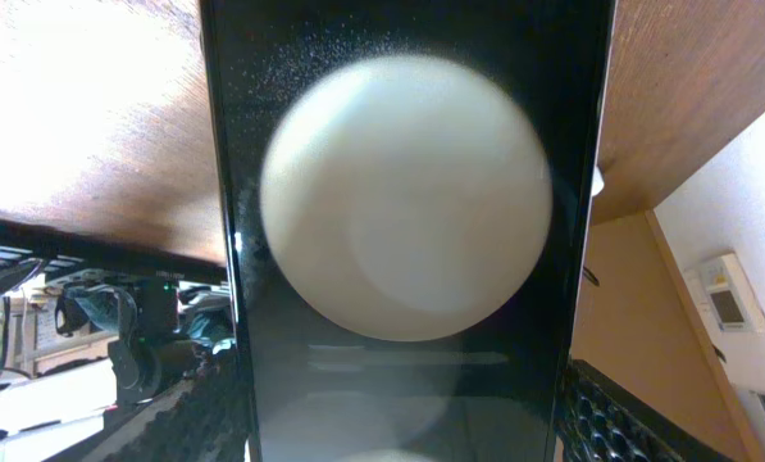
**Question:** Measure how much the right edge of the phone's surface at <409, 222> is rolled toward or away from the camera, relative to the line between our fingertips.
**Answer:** away by 1 degree

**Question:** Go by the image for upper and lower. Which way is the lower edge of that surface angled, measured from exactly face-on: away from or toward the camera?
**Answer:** away

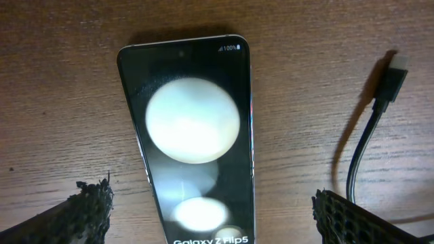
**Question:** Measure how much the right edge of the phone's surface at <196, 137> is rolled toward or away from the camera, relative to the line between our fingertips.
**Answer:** 0 degrees

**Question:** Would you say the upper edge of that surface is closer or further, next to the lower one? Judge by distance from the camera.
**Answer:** closer

